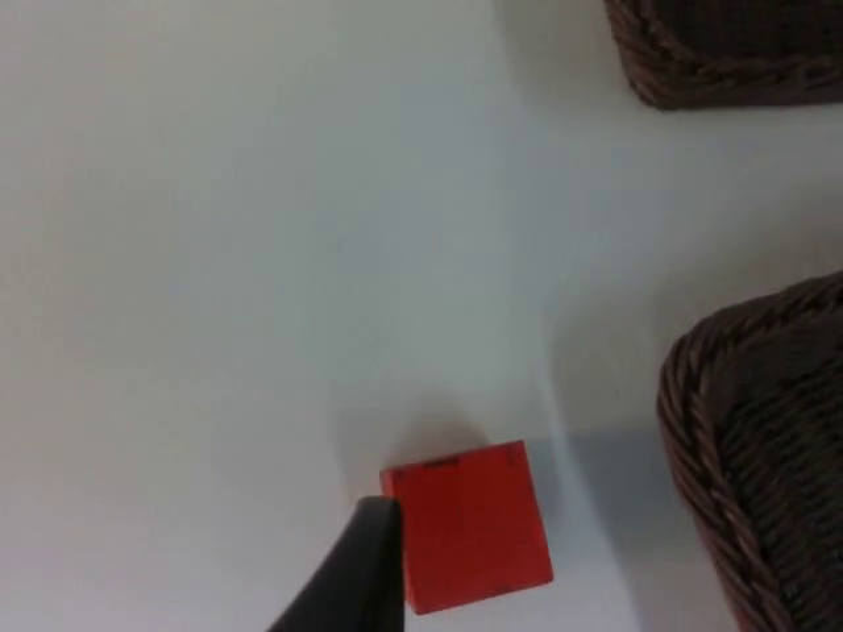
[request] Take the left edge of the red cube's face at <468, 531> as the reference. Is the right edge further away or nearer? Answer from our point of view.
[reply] Further away.
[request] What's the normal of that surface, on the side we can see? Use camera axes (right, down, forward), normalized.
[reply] (0.12, -0.22, -0.97)
